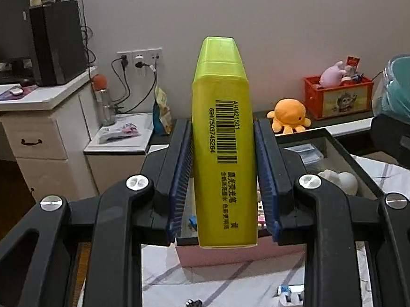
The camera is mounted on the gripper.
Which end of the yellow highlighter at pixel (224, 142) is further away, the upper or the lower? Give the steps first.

Ends: upper (219, 36); lower (228, 247)
Axis, lower to upper (right, down, forward): x=-0.02, y=-0.96, z=0.28
Result: Upper.

